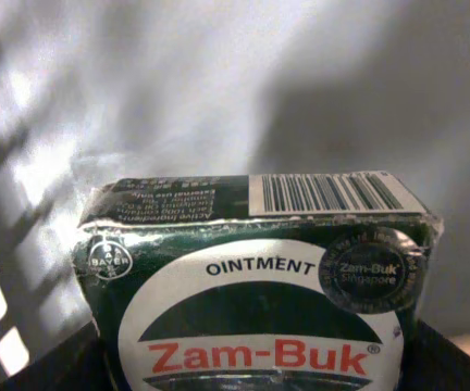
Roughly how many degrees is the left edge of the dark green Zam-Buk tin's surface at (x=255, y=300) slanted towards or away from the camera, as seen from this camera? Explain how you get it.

Normal (right, down, forward): (-0.06, 0.33, -0.94)
Result: 0°.

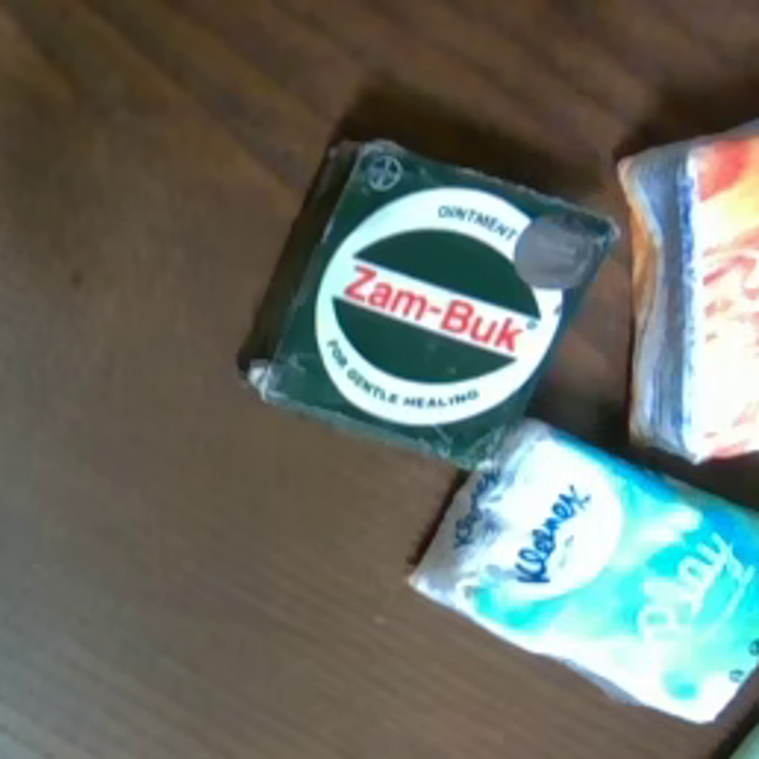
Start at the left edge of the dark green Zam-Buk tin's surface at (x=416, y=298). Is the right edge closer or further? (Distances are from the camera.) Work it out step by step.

Normal (right, down, forward): (0.35, 0.08, -0.93)
Result: Further.

